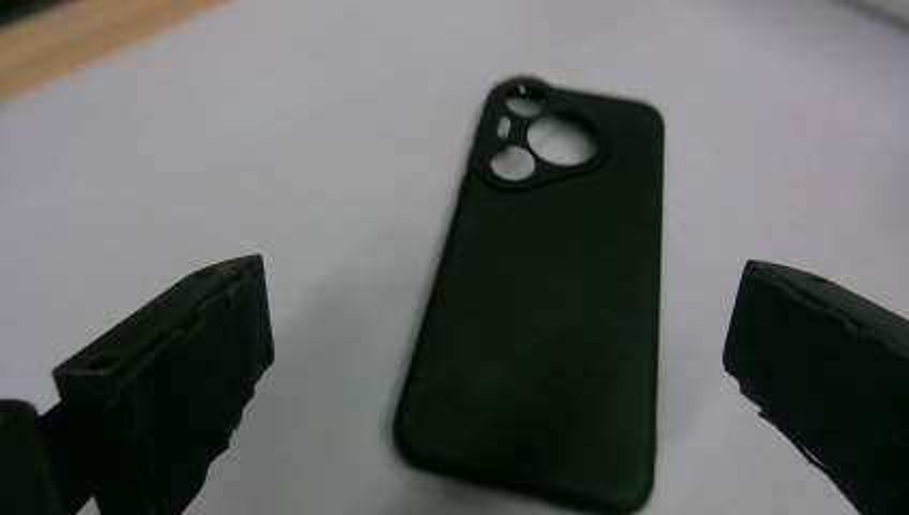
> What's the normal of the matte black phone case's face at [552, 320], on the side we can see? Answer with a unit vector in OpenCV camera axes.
(0.00, -0.47, -0.89)
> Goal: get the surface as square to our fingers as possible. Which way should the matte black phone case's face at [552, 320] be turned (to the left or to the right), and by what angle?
0 degrees
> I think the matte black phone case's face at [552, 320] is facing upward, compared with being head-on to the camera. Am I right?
yes
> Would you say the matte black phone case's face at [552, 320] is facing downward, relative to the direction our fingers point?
no
